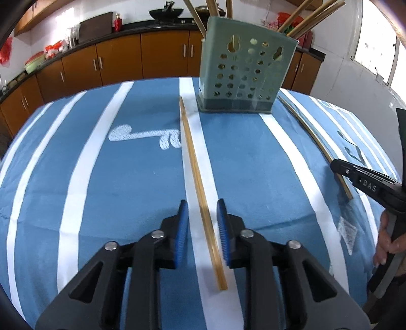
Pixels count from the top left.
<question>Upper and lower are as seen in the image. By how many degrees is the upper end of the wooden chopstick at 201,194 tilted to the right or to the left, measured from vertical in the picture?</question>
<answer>left by 13 degrees</answer>
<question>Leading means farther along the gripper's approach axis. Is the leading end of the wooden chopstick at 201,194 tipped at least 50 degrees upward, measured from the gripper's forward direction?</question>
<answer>no</answer>
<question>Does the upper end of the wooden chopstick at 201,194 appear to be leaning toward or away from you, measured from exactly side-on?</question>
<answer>away</answer>
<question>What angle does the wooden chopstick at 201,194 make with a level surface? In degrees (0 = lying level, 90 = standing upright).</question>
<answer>1 degree</answer>
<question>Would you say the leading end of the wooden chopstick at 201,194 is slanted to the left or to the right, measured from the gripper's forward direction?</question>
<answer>left</answer>
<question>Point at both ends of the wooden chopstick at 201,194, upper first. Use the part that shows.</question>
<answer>180,96 and 224,290</answer>
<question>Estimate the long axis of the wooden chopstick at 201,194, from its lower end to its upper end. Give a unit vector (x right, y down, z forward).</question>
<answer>(-0.20, -0.78, 0.59)</answer>
